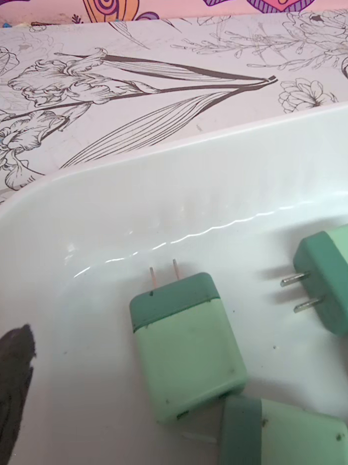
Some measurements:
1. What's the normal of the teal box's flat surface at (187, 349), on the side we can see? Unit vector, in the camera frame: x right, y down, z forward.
(-0.09, -0.47, -0.88)
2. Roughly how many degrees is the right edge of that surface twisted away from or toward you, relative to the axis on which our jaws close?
2° toward me
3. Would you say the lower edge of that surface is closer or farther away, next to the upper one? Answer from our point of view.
closer
